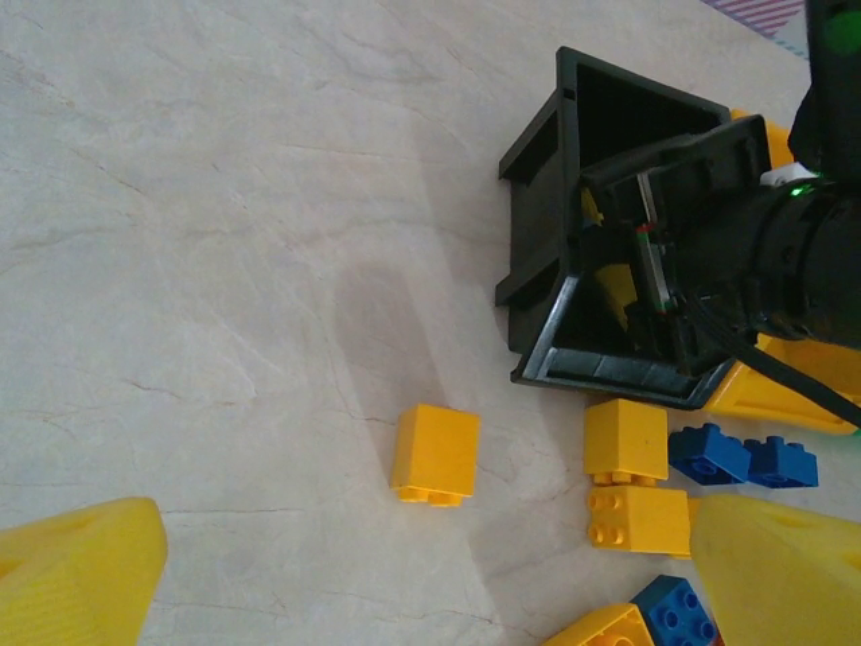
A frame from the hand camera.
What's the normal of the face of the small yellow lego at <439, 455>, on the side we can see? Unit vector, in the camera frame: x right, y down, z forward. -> [0.31, -0.33, -0.89]
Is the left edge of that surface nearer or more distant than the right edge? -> nearer
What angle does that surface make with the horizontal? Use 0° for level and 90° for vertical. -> 1 deg
